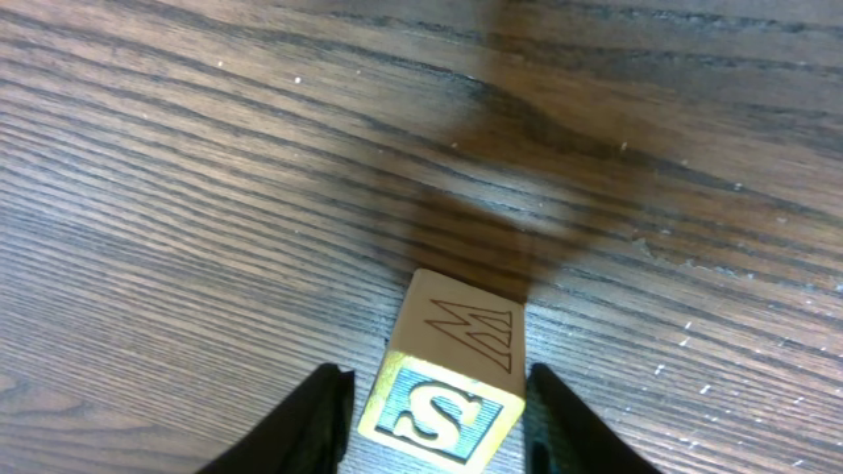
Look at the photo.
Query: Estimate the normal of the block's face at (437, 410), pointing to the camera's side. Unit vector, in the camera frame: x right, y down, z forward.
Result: (-0.16, 0.37, -0.92)
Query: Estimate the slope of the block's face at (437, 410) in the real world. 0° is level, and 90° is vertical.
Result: 7 degrees
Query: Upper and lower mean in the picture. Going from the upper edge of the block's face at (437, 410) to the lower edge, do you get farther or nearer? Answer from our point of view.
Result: farther
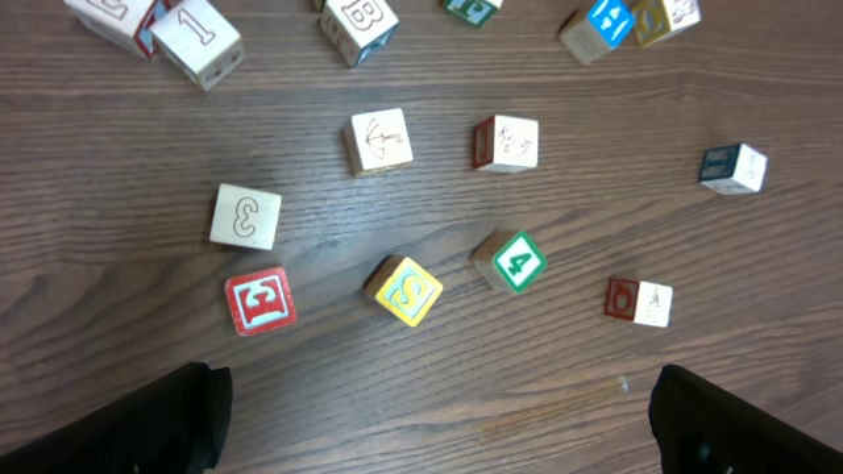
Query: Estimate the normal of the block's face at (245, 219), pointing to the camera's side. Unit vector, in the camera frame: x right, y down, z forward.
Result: (0.30, 0.02, -0.95)
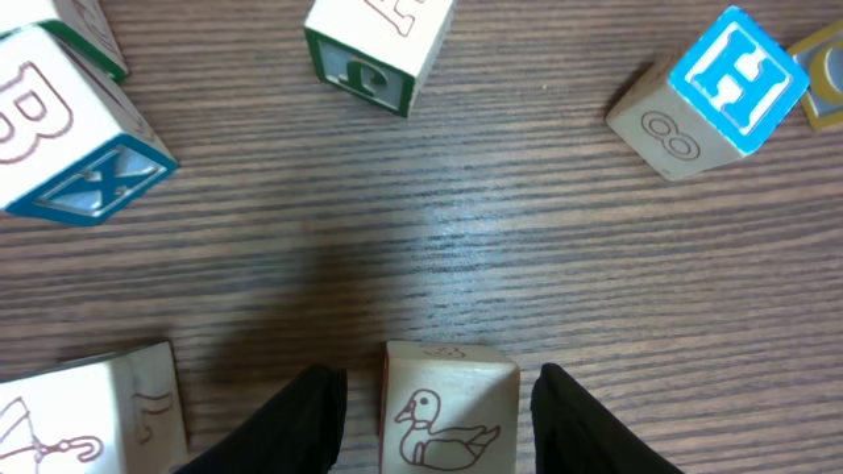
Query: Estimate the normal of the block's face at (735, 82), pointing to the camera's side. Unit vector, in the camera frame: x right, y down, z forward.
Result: (0.10, -0.07, -0.99)
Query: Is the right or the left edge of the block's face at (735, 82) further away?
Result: right
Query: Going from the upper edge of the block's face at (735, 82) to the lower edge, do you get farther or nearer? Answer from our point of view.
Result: nearer
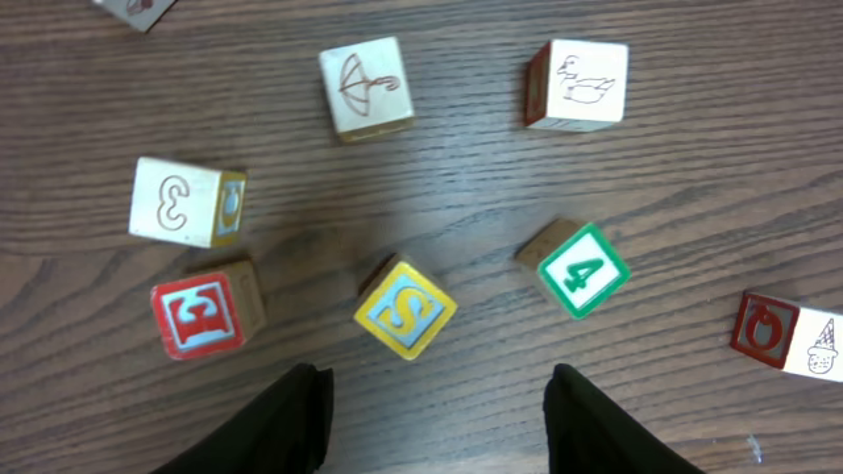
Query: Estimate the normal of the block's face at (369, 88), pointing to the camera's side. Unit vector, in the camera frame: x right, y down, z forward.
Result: (0.05, 0.11, -0.99)
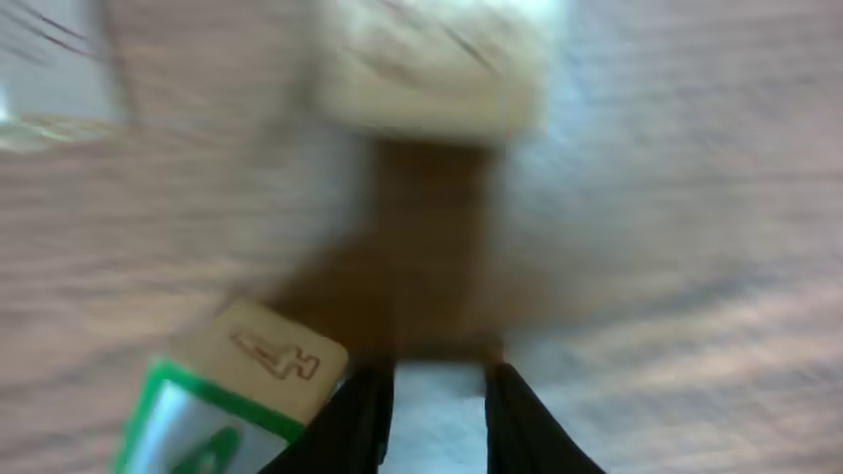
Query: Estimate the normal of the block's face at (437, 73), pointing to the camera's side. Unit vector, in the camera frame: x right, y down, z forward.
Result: (-0.05, 0.19, -0.98)
